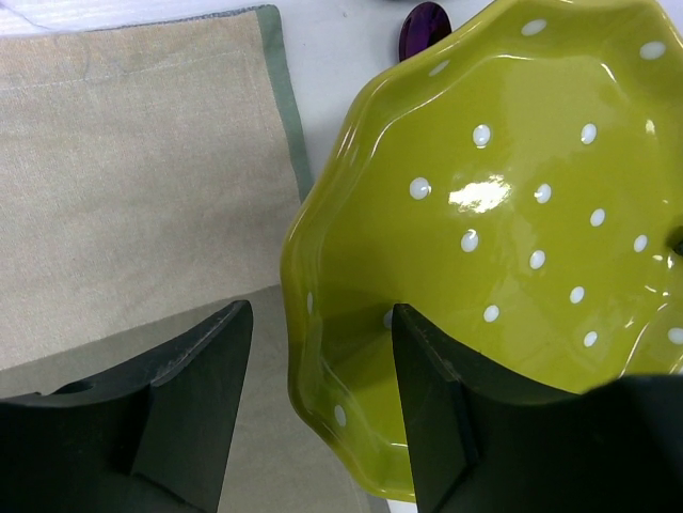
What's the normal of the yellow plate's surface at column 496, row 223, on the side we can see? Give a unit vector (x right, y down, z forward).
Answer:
x=0.30, y=0.23, z=-0.92
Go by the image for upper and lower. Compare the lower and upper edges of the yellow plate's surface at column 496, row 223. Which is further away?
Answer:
lower
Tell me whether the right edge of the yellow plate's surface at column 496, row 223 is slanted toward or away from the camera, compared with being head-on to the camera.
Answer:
away
